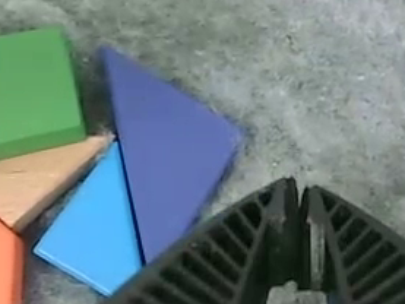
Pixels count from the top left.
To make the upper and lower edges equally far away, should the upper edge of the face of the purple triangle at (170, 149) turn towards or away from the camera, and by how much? turn it 15° towards the camera
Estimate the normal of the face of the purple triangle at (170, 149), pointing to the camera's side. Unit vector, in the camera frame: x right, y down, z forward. (0.02, -0.26, -0.96)
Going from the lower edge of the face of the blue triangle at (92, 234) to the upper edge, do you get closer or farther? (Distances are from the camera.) farther
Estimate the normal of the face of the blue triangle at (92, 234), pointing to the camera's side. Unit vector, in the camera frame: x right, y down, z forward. (0.03, -0.25, -0.97)
